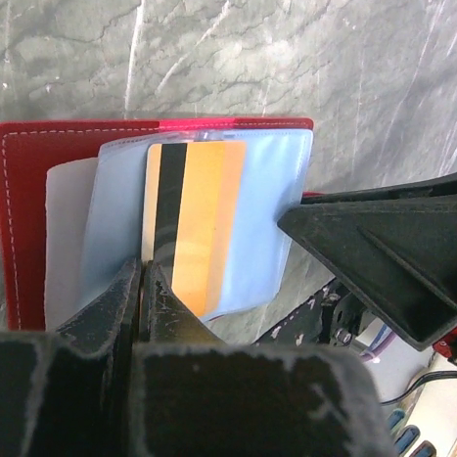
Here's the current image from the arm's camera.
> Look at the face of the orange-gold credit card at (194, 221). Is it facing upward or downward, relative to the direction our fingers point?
Upward
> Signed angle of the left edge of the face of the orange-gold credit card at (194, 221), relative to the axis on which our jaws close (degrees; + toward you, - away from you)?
38
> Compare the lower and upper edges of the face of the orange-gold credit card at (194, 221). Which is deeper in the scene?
The lower edge
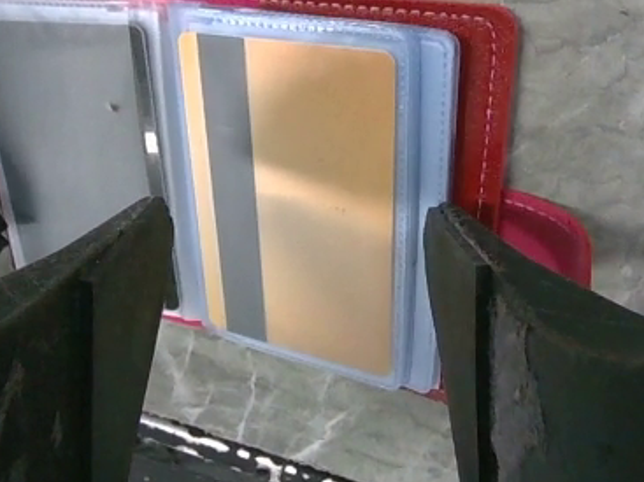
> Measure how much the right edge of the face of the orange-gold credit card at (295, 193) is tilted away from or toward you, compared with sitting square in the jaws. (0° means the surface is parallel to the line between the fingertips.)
25 deg toward me
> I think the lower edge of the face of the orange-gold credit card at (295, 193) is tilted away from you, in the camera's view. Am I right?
Yes
